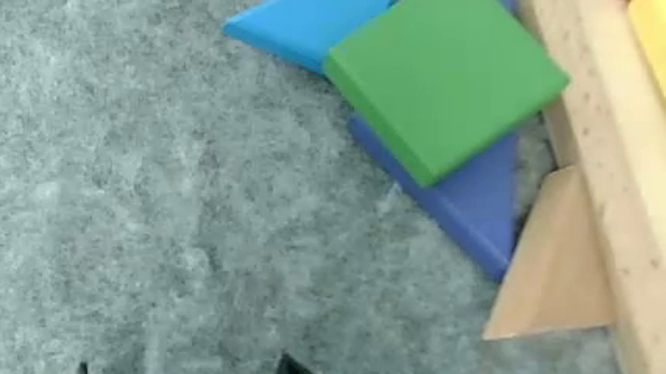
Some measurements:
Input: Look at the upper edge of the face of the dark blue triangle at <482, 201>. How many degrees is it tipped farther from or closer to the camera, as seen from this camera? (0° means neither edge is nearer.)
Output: farther from the camera by 20°
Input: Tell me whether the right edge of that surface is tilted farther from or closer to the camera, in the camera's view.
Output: farther from the camera
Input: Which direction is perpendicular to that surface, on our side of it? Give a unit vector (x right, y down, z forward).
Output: (0.18, -0.34, -0.92)
